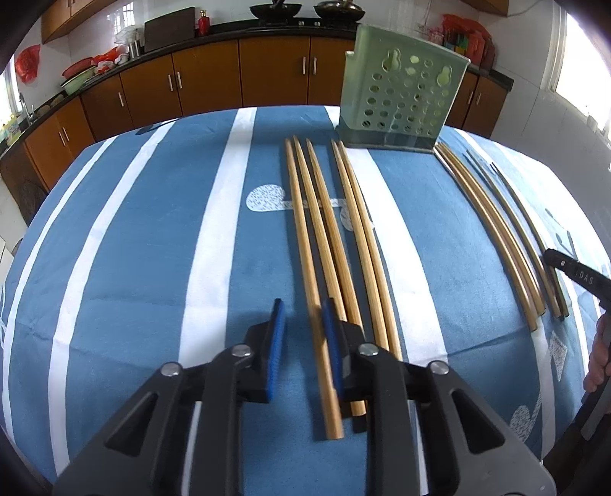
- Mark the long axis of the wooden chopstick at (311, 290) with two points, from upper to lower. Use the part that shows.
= (287, 139) and (335, 439)
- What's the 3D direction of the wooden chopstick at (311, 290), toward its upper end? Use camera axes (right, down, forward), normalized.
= (-0.13, -0.81, 0.58)
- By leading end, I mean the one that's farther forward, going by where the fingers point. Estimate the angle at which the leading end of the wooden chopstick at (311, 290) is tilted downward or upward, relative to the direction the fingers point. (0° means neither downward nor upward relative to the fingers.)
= upward by 39 degrees
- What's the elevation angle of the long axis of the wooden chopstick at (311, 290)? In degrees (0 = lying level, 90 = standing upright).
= 0 degrees
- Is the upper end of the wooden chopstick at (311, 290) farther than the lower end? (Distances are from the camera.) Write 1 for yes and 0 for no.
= 1
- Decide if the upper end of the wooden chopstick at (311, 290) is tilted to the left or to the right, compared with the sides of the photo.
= to the left
